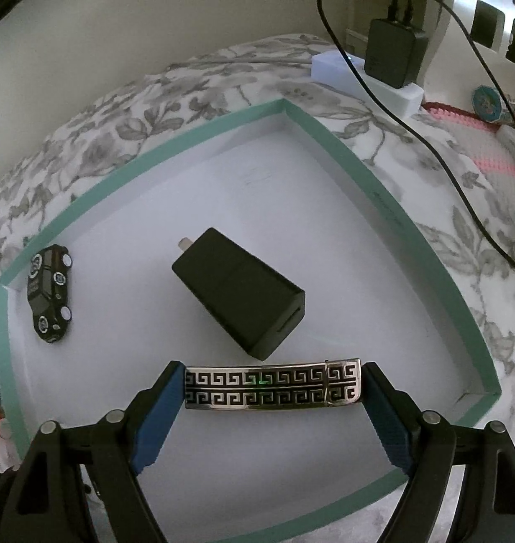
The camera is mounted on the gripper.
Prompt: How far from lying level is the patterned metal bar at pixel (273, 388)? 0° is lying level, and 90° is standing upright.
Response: 1 deg

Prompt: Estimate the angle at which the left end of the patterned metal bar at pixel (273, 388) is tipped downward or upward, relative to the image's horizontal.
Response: 2 deg down

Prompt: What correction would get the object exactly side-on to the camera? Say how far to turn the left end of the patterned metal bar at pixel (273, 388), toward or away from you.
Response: turn it 3 deg toward me

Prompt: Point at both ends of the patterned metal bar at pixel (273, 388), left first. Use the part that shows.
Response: (185, 387) and (362, 382)

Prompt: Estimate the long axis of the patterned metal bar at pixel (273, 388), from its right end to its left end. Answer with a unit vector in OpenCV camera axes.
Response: x=-0.99, y=0.05, z=0.09

